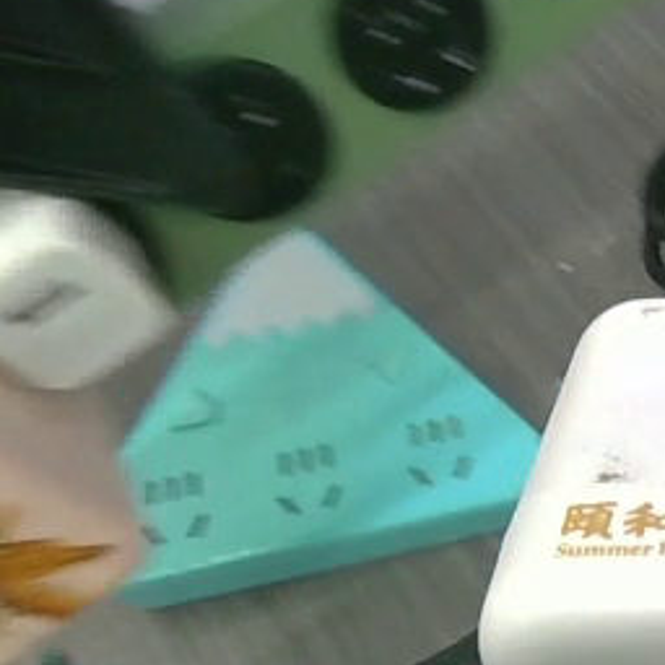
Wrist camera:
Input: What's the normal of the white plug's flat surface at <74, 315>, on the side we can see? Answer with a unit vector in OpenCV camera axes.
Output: (0.27, 0.45, -0.85)
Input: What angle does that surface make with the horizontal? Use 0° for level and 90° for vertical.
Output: 75 degrees
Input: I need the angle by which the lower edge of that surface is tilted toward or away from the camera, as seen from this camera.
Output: Away from the camera by 26 degrees
